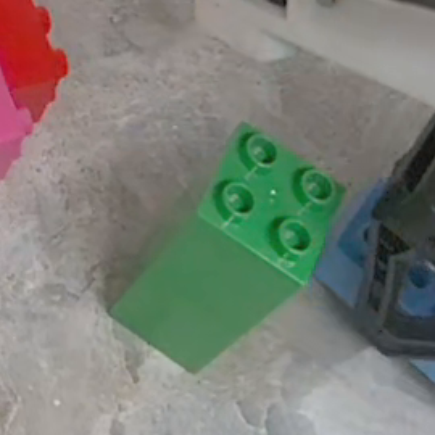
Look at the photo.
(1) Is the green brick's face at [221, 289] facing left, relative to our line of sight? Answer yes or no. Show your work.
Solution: Normal (right, down, forward): (-0.37, 0.75, -0.55)
Result: yes
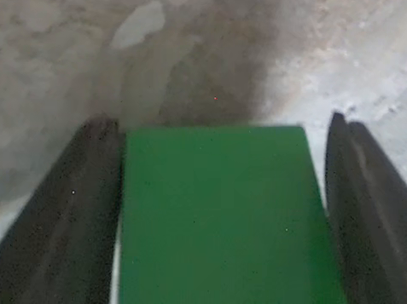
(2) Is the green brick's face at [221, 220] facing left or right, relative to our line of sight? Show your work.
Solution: Normal (right, down, forward): (0.15, -0.43, -0.89)
Result: right
